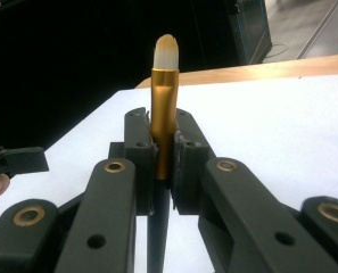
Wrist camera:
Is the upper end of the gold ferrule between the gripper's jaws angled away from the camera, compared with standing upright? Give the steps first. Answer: Ends: upper [165, 68]; lower [163, 179]
Axis, lower to upper (right, down, forward): x=0.02, y=-0.99, z=-0.13
Up: x=-0.35, y=-0.78, z=-0.52
Result: Yes
